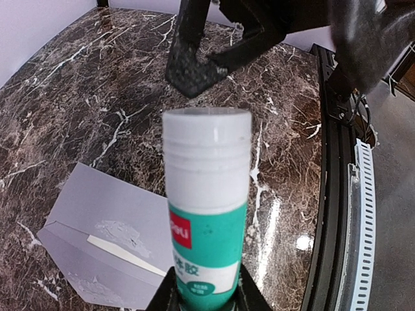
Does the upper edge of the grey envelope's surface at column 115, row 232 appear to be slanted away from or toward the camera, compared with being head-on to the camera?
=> away
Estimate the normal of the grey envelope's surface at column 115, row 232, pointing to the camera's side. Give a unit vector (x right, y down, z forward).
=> x=0.11, y=-0.50, z=-0.86
